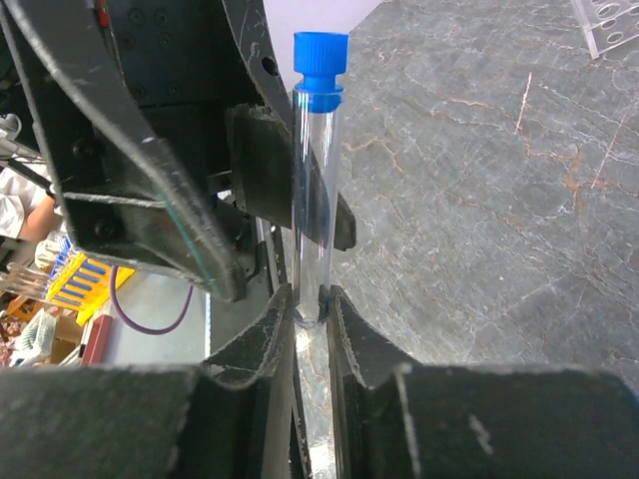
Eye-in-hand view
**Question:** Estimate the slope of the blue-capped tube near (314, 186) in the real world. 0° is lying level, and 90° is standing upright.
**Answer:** 42°

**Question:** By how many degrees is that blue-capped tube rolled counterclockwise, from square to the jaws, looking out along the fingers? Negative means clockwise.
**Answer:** -2

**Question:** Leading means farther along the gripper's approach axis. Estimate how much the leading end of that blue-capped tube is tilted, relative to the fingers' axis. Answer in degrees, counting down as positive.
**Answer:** -72

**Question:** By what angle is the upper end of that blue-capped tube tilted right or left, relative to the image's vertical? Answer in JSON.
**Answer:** {"direction": "right", "degrees": 1}

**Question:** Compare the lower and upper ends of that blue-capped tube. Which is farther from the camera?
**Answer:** Lower

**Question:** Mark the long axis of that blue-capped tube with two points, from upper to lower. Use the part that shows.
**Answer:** (318, 32) and (311, 326)

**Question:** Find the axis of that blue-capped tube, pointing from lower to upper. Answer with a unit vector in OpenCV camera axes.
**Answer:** [0.03, -0.85, -0.52]

